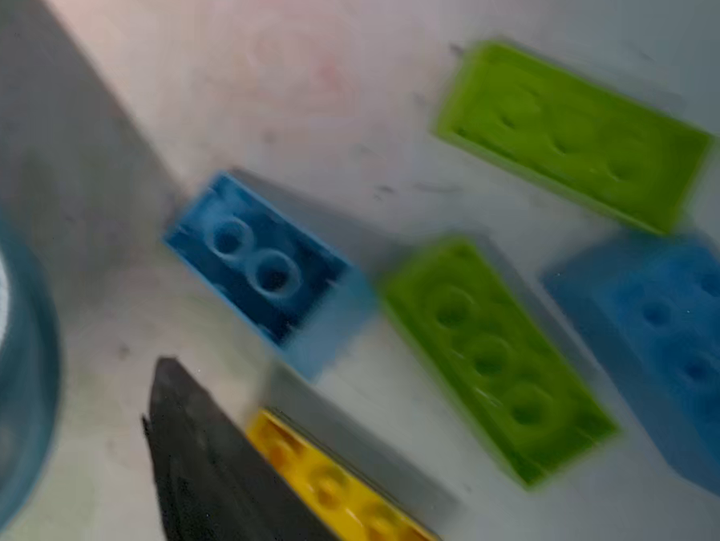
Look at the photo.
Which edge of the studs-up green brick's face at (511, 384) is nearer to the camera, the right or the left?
Left
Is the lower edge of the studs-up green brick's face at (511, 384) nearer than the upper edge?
No
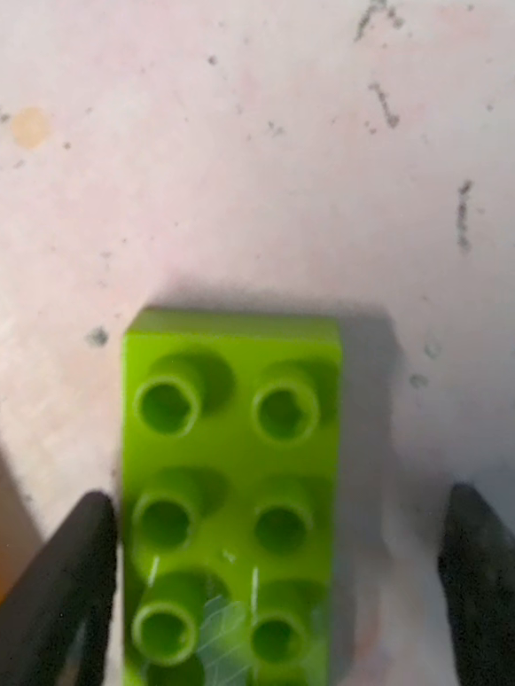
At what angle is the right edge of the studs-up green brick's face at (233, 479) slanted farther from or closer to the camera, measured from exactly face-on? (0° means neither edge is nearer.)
4 deg closer
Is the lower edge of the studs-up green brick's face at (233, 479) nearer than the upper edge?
No
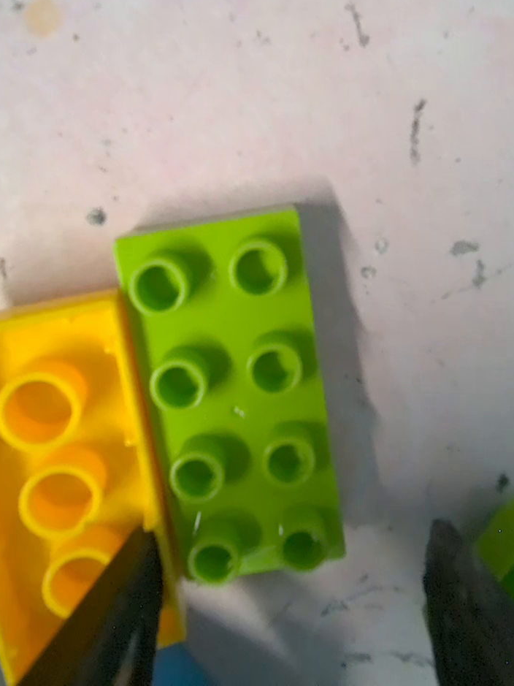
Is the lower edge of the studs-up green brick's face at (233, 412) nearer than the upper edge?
No
